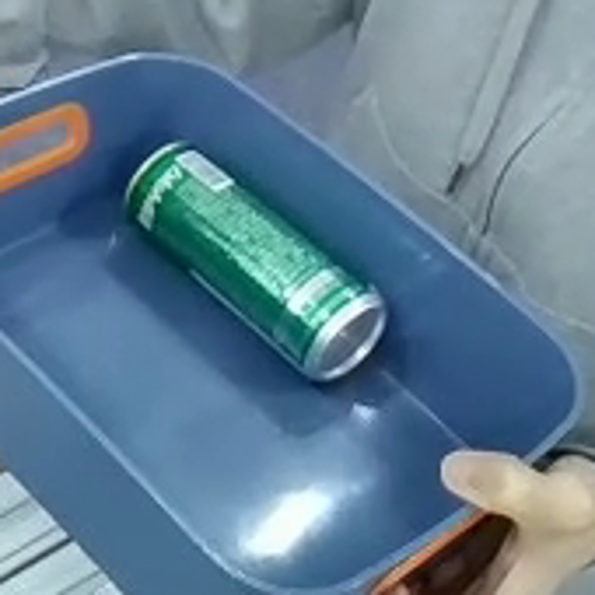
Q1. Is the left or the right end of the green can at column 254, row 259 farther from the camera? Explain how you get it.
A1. Ends: left column 142, row 165; right column 364, row 357
Axis, right to left (right, down, forward): [-0.68, -0.61, 0.42]
Result: The left end.

